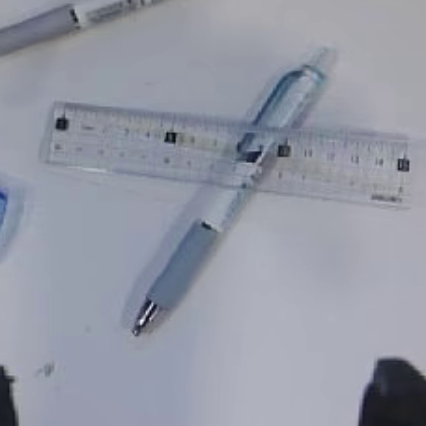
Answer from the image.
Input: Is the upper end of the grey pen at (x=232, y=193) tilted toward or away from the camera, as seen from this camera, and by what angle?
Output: Away by 8°.
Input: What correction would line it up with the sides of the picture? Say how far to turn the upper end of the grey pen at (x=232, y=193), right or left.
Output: Turn it left by 33°.
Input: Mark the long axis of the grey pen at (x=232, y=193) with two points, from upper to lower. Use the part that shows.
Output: (x=326, y=46) and (x=139, y=337)
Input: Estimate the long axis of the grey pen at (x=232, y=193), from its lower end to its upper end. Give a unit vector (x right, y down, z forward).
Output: [0.54, -0.84, 0.10]
